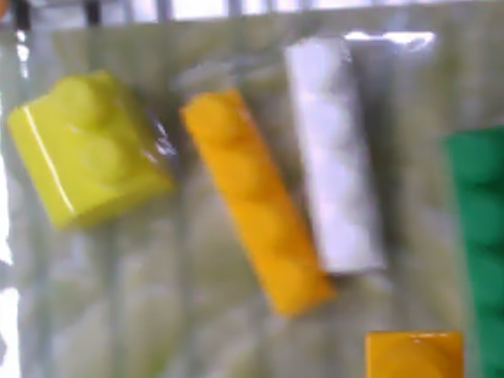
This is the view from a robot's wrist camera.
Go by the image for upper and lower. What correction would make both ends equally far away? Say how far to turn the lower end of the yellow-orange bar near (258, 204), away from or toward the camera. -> Turn it away from the camera by 7 degrees.
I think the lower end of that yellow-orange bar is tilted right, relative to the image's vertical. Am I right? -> Yes.
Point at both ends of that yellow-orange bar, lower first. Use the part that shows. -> (308, 308) and (205, 93)
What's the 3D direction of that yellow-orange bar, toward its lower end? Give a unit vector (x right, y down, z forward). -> [0.41, 0.90, -0.13]
